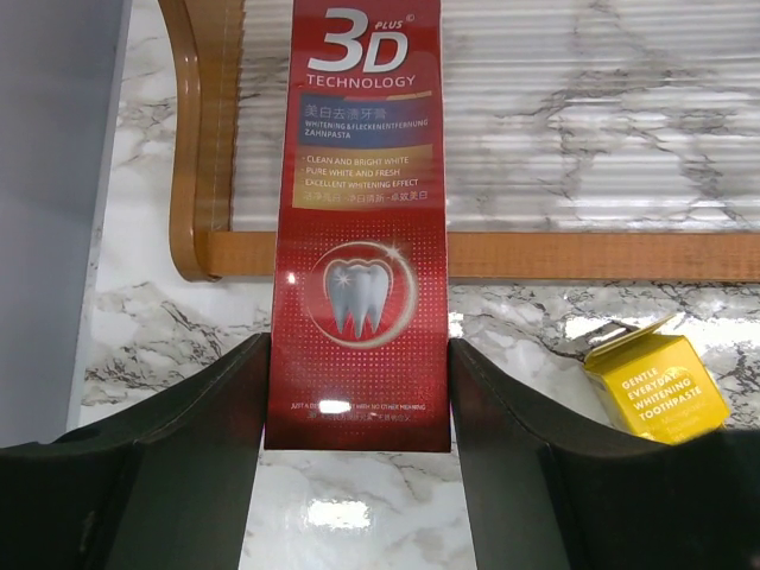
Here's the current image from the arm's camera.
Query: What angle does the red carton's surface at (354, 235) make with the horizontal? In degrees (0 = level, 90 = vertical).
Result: 9 degrees
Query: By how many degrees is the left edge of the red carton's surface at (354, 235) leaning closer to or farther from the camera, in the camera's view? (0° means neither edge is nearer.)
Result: 4 degrees farther
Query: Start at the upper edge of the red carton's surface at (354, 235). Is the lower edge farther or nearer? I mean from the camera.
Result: nearer
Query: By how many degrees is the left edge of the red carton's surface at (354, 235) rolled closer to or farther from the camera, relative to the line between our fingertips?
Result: 0 degrees
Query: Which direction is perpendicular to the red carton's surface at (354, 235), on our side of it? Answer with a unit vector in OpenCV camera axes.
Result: (-0.01, -0.25, -0.97)
